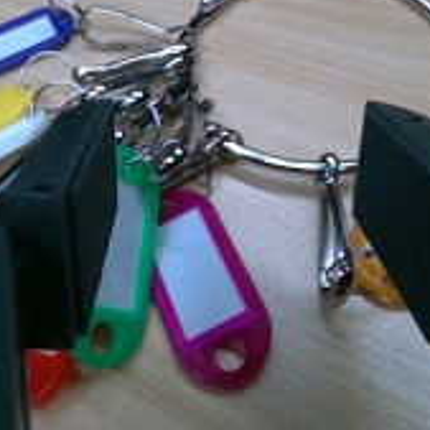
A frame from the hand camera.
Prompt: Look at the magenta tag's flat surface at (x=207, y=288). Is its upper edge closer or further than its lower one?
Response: further

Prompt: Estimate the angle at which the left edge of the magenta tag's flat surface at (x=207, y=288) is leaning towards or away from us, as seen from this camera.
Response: 6 degrees away

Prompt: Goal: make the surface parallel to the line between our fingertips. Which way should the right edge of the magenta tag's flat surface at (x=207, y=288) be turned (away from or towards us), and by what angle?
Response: turn it 7 degrees away from us

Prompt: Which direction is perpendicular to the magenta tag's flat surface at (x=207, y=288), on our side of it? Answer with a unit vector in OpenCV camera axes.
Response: x=-0.09, y=-0.44, z=-0.89

